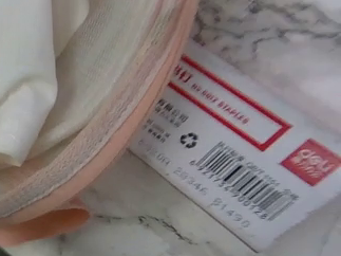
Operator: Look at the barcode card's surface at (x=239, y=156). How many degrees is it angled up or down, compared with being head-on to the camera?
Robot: Down by 4°.
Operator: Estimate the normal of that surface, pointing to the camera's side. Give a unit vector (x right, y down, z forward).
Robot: (-0.15, 0.03, -0.99)
